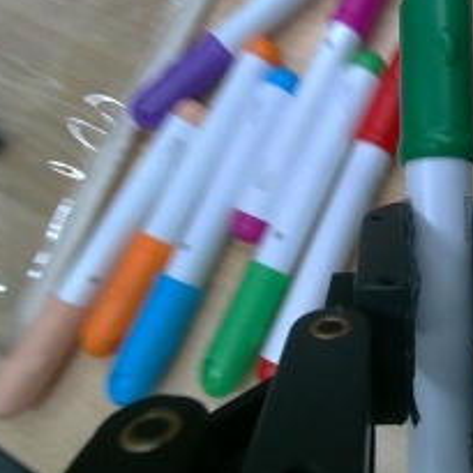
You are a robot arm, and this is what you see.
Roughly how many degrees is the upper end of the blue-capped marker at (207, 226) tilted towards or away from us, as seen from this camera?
Towards by 1 degree.
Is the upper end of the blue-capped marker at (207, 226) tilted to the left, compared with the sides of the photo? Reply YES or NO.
NO
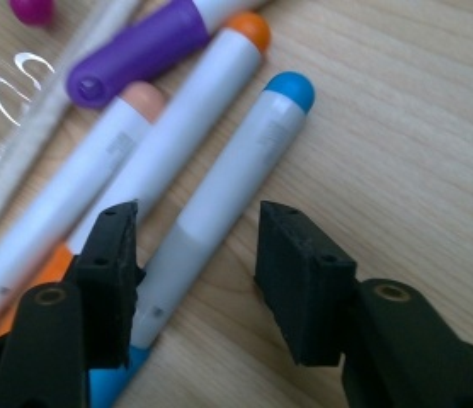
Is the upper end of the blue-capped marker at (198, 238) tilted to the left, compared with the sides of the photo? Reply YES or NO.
NO
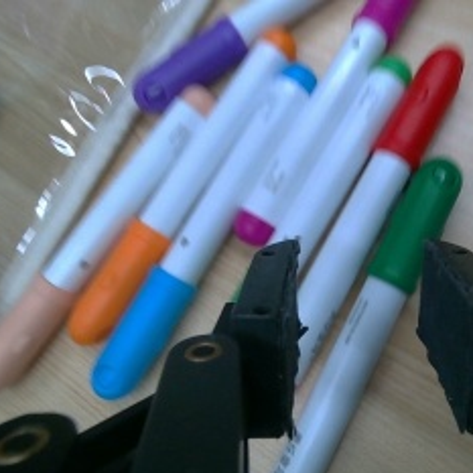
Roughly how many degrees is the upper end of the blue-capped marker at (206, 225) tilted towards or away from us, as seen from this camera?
Away by 1 degree.
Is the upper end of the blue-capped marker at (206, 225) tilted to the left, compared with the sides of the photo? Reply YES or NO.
NO
